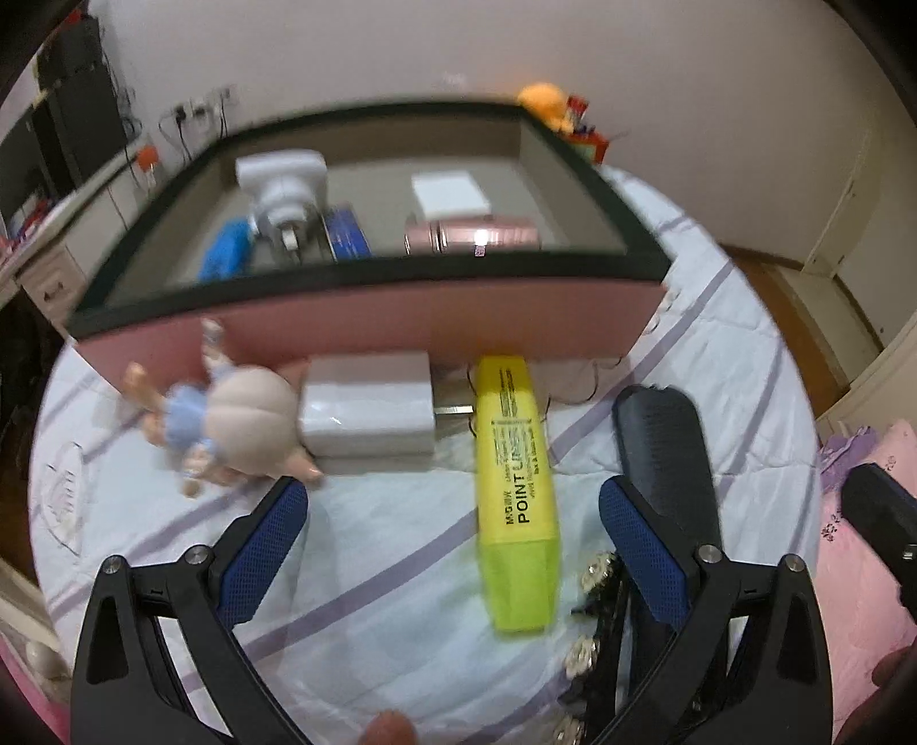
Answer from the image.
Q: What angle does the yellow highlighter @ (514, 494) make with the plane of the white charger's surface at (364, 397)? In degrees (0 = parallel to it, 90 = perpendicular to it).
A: 1 degree
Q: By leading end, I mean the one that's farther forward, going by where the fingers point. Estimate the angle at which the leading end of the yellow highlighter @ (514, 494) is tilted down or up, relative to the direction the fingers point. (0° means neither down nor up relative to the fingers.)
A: 41 degrees up
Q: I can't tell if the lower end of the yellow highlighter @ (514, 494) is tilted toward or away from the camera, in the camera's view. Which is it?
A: toward
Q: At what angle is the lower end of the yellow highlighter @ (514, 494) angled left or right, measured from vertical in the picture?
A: 4 degrees right
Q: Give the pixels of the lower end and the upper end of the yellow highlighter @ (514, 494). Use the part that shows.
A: (520, 631) and (501, 355)
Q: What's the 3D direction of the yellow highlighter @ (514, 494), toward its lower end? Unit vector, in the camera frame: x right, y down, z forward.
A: x=0.02, y=0.83, z=-0.56
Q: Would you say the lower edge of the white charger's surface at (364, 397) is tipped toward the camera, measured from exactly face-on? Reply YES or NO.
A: YES
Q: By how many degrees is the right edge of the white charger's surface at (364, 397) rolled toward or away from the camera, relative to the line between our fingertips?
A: 3 degrees away
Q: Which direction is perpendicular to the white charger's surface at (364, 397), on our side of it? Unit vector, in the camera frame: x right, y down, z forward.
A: x=0.09, y=-0.55, z=-0.83
